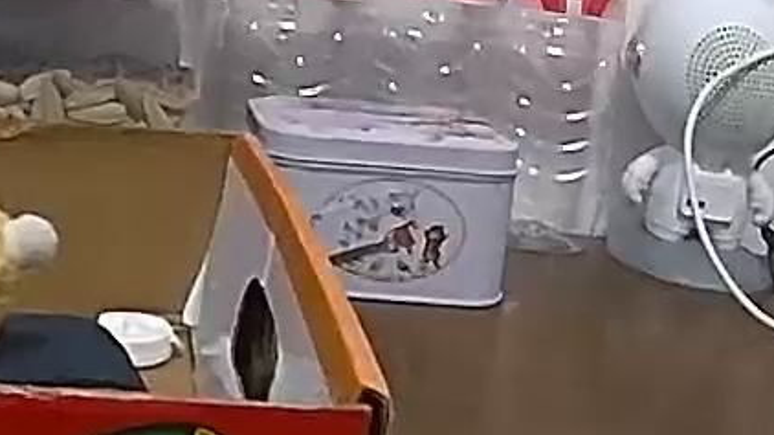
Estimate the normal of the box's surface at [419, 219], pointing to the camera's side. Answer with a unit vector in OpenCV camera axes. (0.26, 0.23, -0.94)
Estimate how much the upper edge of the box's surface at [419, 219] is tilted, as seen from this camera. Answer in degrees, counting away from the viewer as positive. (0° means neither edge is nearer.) -14
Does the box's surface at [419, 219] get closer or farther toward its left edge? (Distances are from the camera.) closer
